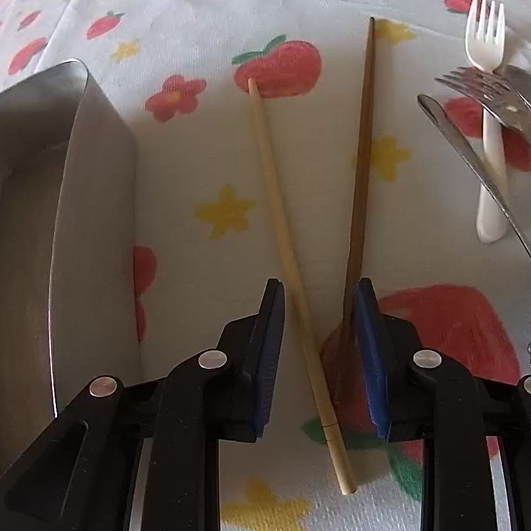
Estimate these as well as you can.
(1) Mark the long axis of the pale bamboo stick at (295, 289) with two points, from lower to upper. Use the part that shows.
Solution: (349, 495) and (252, 79)
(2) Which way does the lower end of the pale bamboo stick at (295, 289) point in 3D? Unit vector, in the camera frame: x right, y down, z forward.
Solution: (0.18, 0.93, -0.33)
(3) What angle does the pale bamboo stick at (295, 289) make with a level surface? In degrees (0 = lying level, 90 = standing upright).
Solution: 0°
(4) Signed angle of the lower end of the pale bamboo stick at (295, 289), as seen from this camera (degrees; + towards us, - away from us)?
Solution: 21
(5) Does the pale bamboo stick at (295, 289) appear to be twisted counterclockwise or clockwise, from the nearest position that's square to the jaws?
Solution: counterclockwise
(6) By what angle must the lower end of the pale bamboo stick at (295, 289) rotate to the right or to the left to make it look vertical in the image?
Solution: turn it to the left by 13°
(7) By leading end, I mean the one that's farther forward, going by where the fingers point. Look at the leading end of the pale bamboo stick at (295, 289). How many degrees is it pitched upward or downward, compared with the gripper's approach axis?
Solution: upward by 46°
